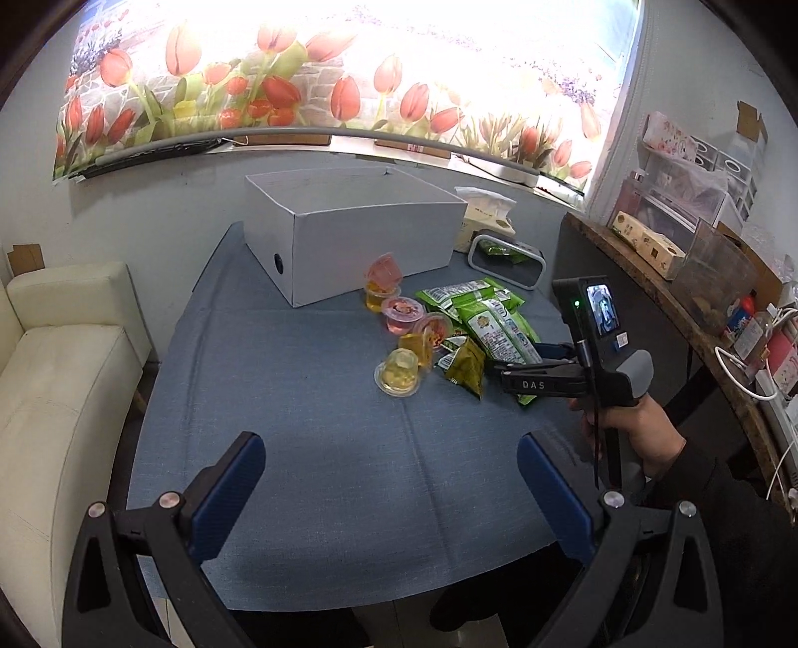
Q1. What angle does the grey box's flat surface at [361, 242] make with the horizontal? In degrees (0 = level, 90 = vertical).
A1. 90 deg

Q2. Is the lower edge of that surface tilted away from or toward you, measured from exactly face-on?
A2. away from me

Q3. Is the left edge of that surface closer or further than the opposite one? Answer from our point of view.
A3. closer

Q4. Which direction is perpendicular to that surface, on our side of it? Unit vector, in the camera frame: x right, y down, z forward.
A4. x=0.63, y=0.59, z=-0.51

